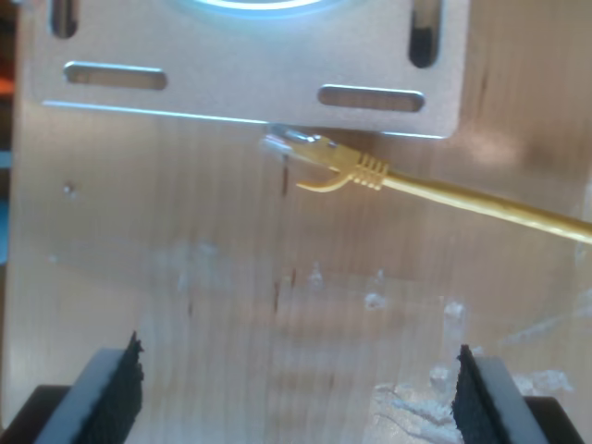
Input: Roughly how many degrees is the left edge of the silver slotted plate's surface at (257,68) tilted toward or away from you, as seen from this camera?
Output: away by 6°
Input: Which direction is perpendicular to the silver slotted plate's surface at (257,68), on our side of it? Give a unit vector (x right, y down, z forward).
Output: x=-0.05, y=0.11, z=-0.99
